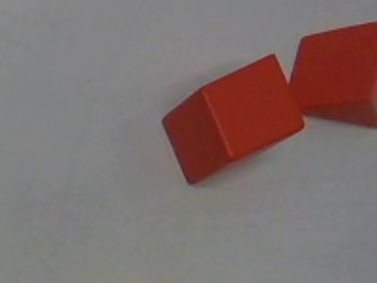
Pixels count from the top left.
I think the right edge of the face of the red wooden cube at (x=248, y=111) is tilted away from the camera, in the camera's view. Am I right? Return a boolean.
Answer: True
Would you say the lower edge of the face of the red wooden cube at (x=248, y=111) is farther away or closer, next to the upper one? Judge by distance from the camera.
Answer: Closer.
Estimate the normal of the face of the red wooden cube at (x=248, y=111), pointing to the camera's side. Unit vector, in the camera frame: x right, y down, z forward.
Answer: [0.37, -0.29, -0.88]
